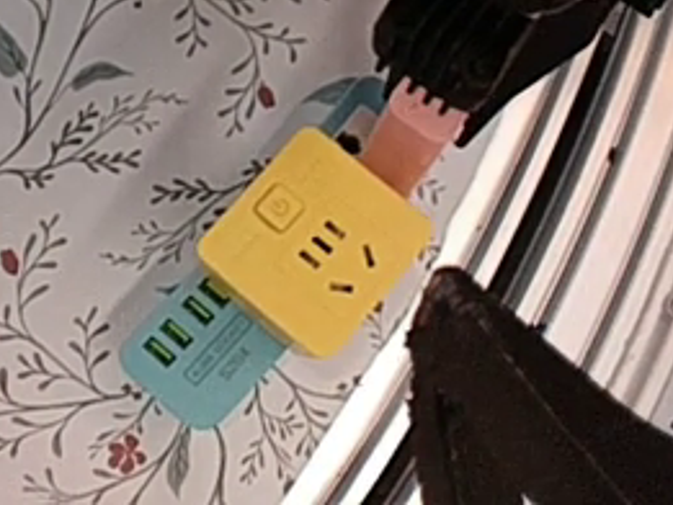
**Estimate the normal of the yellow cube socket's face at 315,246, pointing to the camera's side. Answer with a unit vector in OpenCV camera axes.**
[0.14, -0.09, -0.99]

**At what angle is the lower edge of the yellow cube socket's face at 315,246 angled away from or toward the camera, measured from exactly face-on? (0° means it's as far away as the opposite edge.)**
6° toward.

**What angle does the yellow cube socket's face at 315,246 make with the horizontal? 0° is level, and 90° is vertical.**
3°.

